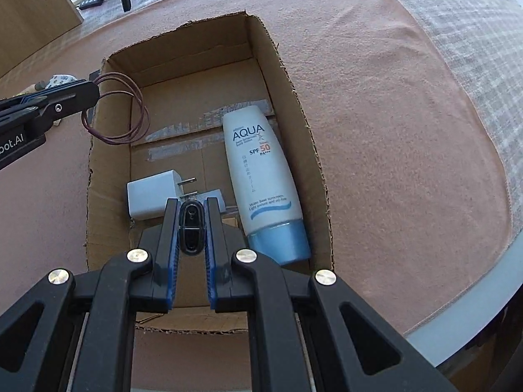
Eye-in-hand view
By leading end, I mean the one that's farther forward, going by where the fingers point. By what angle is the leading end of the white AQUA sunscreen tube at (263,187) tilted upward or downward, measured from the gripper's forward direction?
42 deg up.
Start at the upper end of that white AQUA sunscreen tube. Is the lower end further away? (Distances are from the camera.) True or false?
False.
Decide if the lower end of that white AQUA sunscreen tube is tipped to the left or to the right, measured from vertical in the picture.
Right.
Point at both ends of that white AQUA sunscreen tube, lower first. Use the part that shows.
(279,266) and (243,107)
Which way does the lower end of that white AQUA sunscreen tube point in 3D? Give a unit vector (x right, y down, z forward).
x=0.21, y=0.93, z=-0.32
